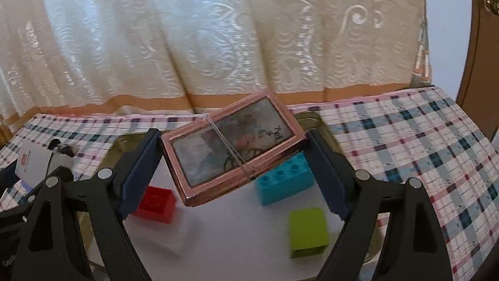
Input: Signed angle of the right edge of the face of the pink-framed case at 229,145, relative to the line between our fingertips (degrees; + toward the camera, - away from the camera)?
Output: 1
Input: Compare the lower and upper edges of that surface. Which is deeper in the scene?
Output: Upper
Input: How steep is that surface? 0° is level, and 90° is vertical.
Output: 29 degrees
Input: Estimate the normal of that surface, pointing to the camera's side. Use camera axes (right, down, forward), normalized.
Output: (0.06, -0.34, -0.94)
